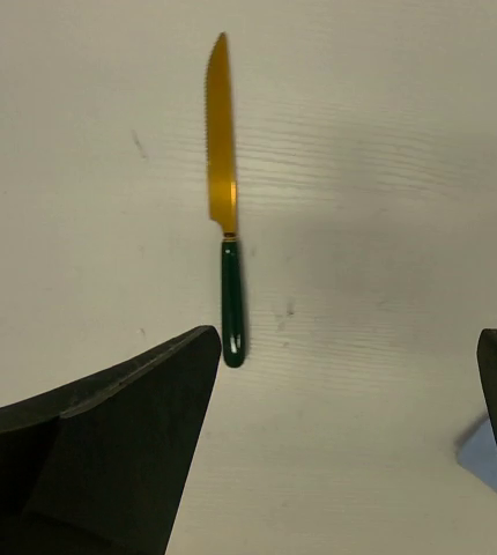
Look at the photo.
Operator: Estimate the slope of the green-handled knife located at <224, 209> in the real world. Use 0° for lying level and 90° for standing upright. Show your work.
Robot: Ends: upper <213, 33>; lower <236, 367>
Axis, lower to upper (right, down, forward): x=-0.06, y=-0.98, z=-0.16
Up: x=-0.21, y=0.22, z=-0.95
Result: 3°
